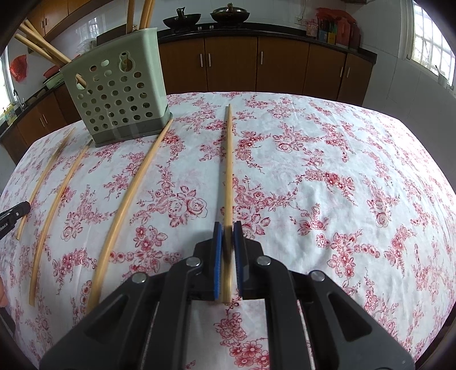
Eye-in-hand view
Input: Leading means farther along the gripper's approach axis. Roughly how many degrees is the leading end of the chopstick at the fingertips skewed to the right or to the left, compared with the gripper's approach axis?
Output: Right by 1 degree
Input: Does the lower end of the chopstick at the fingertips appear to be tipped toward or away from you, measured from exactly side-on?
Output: Toward
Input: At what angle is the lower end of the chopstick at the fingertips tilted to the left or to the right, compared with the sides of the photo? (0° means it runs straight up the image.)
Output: Left by 1 degree
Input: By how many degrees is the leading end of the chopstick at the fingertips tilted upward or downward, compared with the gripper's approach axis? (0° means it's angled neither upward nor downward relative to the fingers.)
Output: Up by 34 degrees
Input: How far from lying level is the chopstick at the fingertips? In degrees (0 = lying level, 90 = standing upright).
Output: 2 degrees
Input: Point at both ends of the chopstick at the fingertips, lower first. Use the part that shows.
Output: x=226, y=303 and x=230, y=104
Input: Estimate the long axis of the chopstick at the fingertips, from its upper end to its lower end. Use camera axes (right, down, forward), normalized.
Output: (-0.02, 0.75, -0.66)
